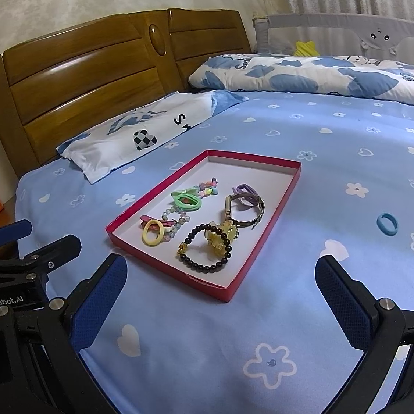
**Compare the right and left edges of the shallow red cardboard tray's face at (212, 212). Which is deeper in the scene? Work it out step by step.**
Normal (right, down, forward): (-0.17, -0.79, -0.60)
Result: Left

